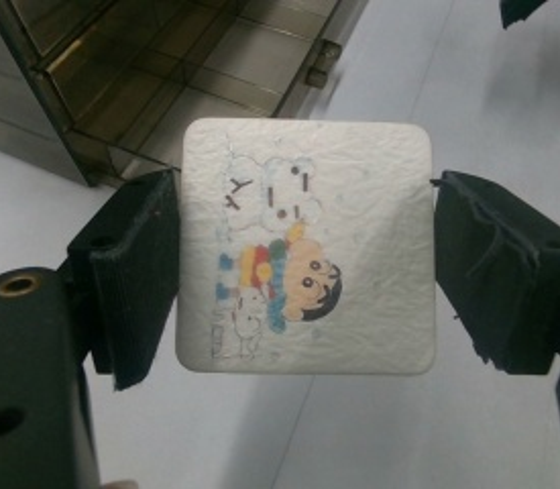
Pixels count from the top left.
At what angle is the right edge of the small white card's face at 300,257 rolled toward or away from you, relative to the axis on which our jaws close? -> Away by 1°.
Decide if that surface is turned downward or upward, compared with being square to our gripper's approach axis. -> Up.
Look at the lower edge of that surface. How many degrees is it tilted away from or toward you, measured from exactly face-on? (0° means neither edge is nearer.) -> Toward by 5°.
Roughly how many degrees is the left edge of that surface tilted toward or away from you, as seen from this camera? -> Toward by 4°.
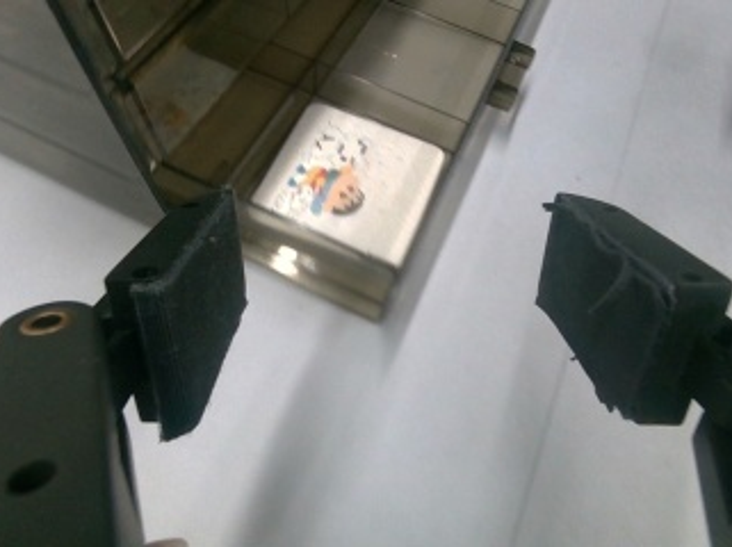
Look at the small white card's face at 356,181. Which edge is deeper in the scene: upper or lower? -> Upper.
